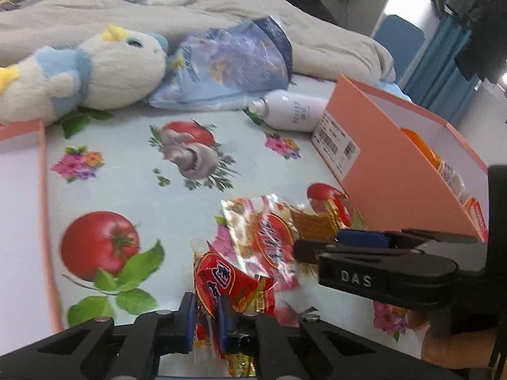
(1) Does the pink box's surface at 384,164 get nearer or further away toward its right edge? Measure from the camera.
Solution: Nearer.
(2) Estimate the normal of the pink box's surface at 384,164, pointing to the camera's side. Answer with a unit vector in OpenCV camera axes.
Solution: (-0.91, 0.04, -0.42)
